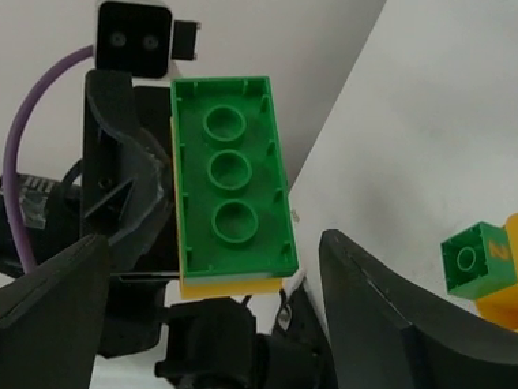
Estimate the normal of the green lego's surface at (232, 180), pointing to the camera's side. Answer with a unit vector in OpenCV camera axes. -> (0.08, -0.35, -0.93)
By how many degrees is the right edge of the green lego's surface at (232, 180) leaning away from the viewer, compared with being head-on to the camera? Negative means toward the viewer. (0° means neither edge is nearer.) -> 2
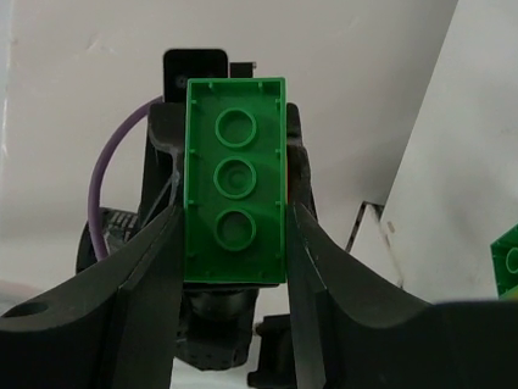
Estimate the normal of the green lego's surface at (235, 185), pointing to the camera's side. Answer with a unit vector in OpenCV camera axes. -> (-0.03, -0.19, -0.98)
